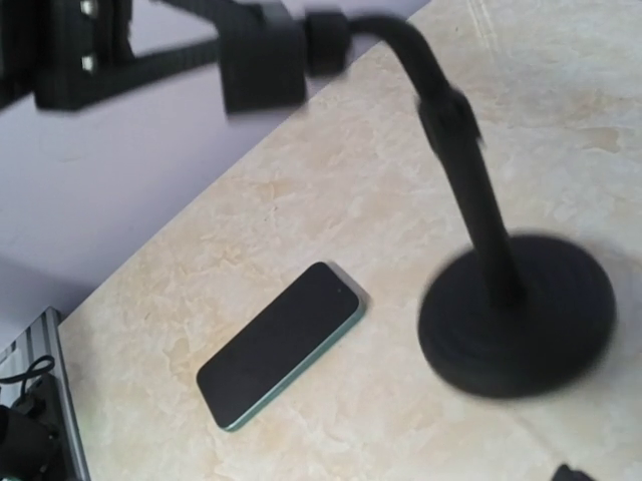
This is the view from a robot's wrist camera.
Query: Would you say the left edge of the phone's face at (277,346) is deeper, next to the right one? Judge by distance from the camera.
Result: Yep.
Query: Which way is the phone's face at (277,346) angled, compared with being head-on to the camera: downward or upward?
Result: Up.
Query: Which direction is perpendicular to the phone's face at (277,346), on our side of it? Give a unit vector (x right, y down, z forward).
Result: [-0.47, -0.57, -0.68]
